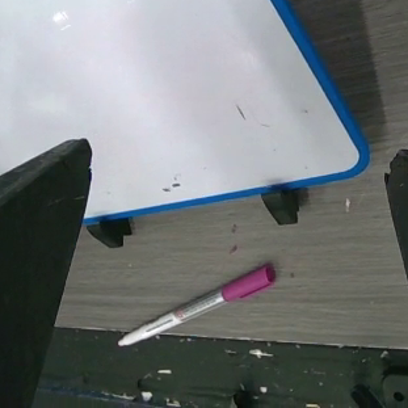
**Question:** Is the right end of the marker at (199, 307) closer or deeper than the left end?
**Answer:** closer

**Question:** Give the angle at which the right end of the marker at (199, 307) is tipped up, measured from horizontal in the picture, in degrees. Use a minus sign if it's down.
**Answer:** 24

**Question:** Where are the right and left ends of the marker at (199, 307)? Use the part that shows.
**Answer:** (275, 272) and (118, 343)

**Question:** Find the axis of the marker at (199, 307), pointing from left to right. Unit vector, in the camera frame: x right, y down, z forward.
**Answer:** [0.70, -0.40, -0.60]

